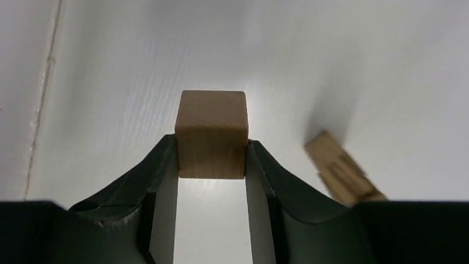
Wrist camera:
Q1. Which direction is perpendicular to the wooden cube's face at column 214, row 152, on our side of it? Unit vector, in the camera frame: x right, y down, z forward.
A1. [0.08, 0.48, -0.87]

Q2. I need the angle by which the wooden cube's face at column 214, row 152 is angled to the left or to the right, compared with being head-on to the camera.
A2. 2 degrees to the right

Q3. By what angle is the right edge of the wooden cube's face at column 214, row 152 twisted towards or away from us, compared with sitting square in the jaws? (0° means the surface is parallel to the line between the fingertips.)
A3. 1 degree away from us

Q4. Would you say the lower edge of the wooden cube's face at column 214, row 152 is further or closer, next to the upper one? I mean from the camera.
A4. Further

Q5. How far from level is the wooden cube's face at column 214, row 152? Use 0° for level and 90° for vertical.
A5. 10 degrees

